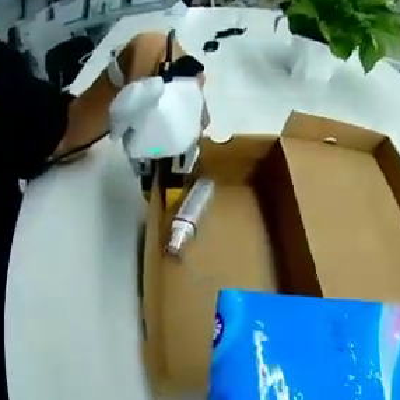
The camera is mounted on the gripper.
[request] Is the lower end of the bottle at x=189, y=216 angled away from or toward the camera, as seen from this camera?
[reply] Toward.
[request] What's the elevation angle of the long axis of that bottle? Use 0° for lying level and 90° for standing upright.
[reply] 5 degrees.
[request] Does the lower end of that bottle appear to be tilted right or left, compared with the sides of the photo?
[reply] Left.
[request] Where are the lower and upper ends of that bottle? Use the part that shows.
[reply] x=171, y=253 and x=207, y=179
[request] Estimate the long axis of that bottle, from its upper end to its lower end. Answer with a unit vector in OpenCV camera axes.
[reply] [-0.36, 0.75, -0.56]
